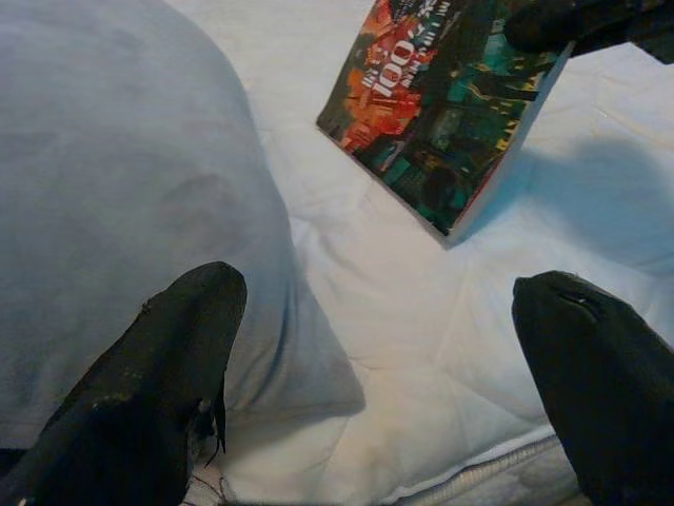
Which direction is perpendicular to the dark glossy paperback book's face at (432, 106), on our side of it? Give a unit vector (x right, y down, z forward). x=-0.82, y=-0.01, z=-0.57
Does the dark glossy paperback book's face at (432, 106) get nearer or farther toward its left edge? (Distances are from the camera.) farther
